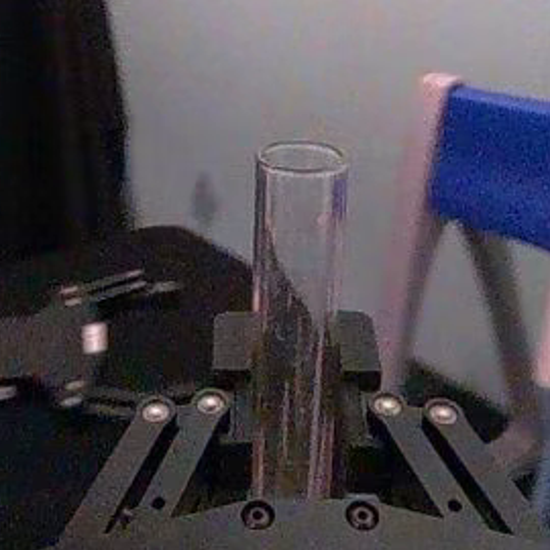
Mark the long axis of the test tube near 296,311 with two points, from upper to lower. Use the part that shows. 295,143 and 298,498
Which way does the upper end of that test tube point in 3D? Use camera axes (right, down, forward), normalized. (-0.01, -0.93, -0.37)
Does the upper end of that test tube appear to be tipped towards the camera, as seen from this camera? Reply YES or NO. YES
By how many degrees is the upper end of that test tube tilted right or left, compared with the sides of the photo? Left by 1 degree
